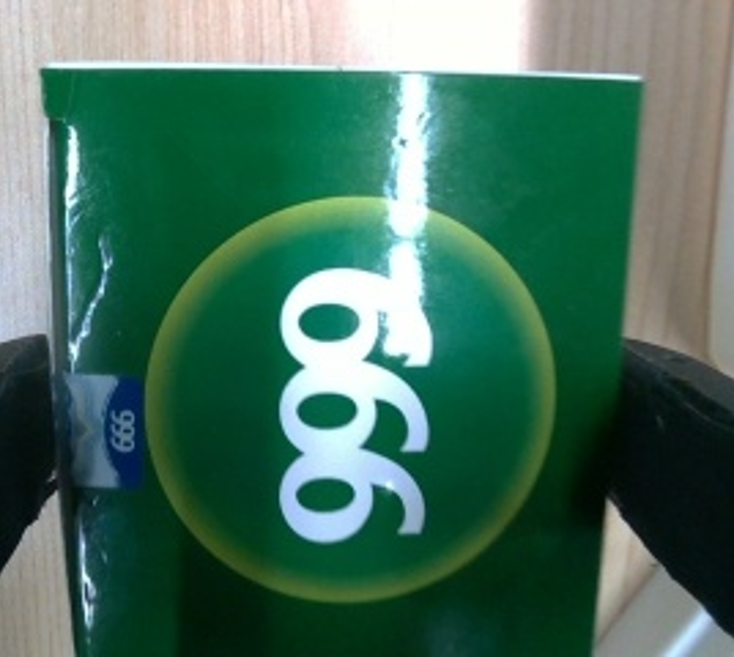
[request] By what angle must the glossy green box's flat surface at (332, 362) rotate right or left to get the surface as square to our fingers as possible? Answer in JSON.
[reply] {"turn": "left", "degrees": 2}
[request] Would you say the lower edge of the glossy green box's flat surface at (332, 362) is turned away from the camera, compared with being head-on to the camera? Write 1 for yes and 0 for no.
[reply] 1
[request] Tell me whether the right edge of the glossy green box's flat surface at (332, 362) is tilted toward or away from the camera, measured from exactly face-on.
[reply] away
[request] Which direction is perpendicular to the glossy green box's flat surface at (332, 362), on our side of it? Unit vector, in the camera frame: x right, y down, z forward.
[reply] (0.20, 0.13, -0.97)
